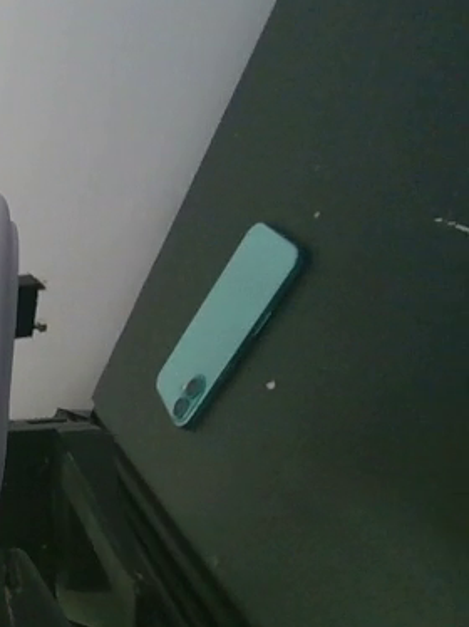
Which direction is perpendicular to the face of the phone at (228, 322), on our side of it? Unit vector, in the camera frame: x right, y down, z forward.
[-0.79, -0.34, -0.51]
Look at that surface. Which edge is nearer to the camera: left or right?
right
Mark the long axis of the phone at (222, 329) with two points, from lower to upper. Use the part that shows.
(166, 419) and (282, 232)
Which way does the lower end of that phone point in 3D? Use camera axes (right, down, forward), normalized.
[-0.48, 0.86, 0.16]
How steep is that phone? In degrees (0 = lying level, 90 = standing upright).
1°
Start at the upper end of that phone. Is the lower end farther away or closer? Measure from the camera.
farther away
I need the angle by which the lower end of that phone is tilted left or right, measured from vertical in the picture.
left by 32°
